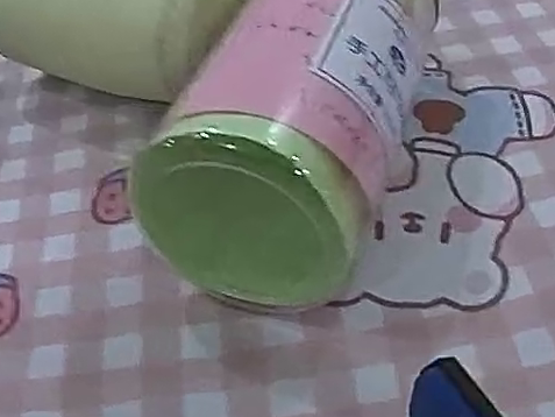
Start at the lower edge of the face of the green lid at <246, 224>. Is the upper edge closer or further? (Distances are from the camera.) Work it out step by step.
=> Normal (right, down, forward): x=-0.30, y=0.64, z=-0.71
Result: Closer.
